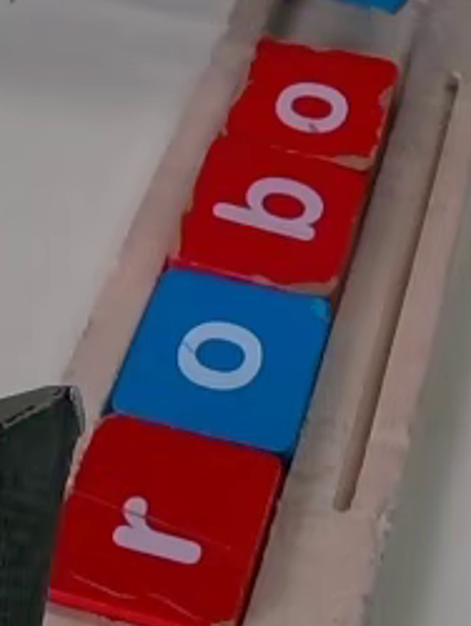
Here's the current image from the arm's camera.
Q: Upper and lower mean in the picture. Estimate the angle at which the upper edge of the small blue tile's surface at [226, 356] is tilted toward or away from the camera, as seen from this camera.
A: 30° away from the camera.
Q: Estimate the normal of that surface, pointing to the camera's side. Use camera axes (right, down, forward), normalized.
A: (0.04, -0.54, -0.84)
